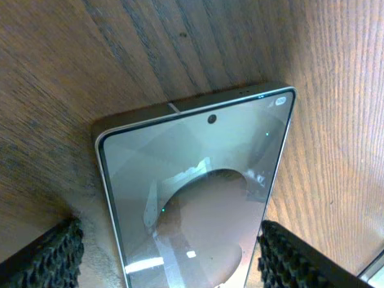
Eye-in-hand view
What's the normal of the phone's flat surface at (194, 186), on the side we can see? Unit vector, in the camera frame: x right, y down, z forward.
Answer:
(0.48, 0.51, -0.71)
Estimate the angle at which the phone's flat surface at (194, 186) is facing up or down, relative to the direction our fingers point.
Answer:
down by 7°
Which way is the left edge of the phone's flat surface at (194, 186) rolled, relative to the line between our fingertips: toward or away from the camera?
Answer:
toward
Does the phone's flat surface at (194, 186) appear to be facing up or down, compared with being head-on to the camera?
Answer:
down
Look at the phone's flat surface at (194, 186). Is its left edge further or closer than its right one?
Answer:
closer
